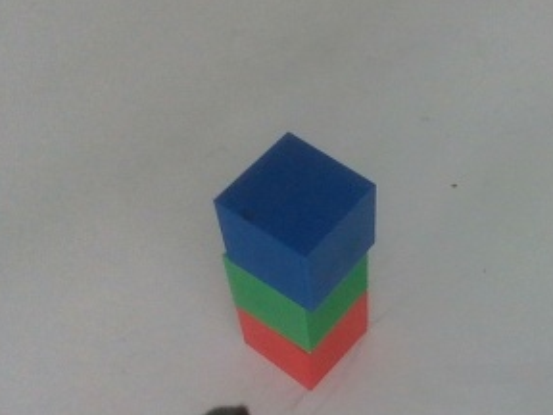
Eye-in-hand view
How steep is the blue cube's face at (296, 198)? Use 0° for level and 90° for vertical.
2°.

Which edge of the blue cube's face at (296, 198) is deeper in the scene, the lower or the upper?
Upper.

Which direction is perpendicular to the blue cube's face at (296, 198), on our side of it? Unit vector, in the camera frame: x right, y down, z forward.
x=-0.12, y=-0.56, z=-0.82

